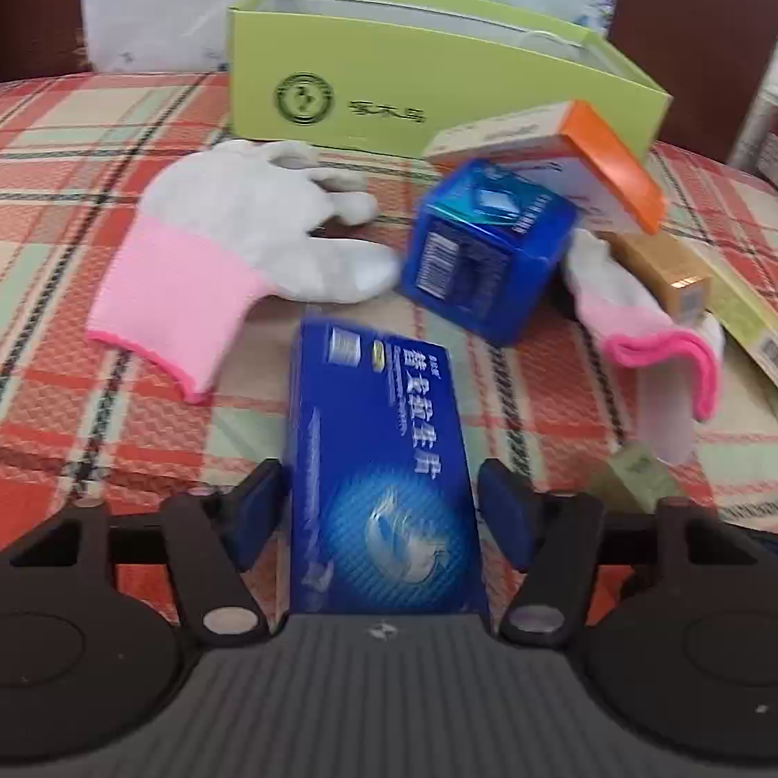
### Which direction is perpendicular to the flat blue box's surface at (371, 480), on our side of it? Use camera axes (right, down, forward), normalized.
[0.32, -0.58, -0.74]

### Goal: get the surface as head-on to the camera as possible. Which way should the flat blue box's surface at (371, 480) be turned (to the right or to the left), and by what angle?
turn it 19° to the left

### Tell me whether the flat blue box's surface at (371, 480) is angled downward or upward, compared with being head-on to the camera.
upward

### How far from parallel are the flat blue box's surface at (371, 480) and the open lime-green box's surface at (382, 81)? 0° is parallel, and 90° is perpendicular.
86°

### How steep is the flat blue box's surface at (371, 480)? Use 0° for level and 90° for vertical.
10°

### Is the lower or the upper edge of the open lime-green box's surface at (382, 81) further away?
the lower edge

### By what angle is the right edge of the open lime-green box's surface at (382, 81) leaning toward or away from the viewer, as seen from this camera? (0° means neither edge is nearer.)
1° toward the viewer

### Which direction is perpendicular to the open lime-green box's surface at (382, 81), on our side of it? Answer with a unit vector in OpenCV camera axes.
[0.00, 0.83, -0.56]

